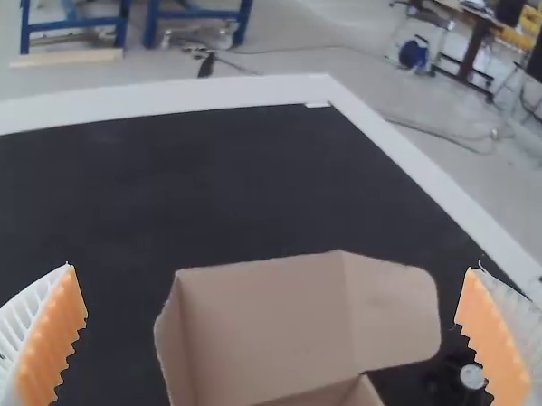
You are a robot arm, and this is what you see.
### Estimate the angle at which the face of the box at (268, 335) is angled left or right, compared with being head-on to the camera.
right by 23°

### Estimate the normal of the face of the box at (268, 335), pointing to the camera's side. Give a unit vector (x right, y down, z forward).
x=0.39, y=-0.17, z=-0.91

